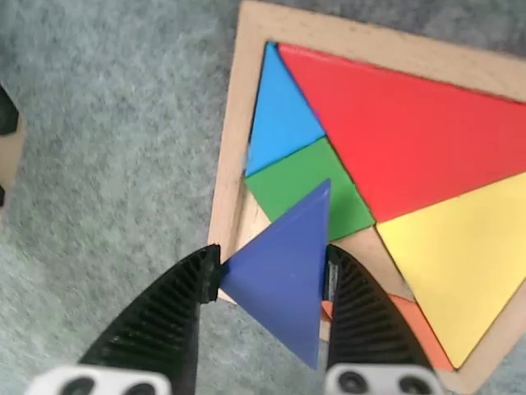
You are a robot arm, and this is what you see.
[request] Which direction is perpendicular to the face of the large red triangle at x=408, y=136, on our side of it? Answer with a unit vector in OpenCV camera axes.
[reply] [-0.25, 0.48, -0.84]
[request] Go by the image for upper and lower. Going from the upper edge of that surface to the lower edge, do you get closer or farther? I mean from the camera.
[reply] Farther.
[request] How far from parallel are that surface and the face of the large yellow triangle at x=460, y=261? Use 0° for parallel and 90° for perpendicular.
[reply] 2 degrees.
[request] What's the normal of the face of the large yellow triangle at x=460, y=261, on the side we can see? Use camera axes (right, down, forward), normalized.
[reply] [-0.28, 0.46, -0.84]
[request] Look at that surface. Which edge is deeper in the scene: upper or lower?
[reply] The lower edge.
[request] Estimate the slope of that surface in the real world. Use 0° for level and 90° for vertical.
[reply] 3 degrees.
